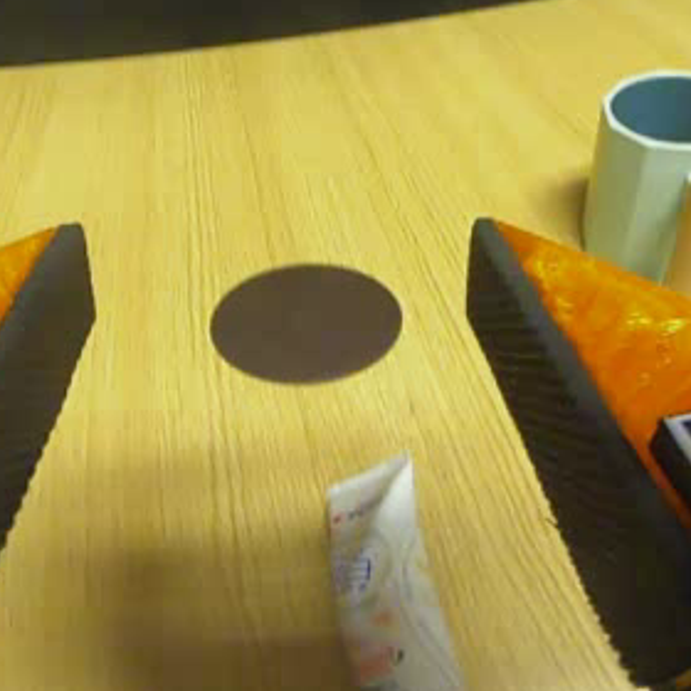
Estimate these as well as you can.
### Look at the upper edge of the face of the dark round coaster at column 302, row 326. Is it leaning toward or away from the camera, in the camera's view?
away from the camera

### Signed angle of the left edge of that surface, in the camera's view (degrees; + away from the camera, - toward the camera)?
5

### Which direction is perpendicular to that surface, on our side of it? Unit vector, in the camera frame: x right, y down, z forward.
[-0.04, -0.59, -0.81]

